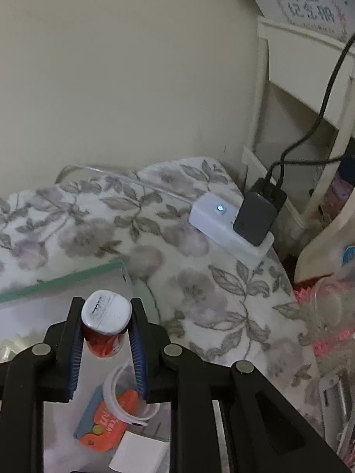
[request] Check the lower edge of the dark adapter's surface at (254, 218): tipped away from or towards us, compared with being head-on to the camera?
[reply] Away from us
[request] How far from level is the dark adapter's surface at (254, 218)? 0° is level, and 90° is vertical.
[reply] 89 degrees
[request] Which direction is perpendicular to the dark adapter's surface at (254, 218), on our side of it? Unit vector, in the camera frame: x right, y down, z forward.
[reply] x=-0.60, y=0.59, z=-0.54
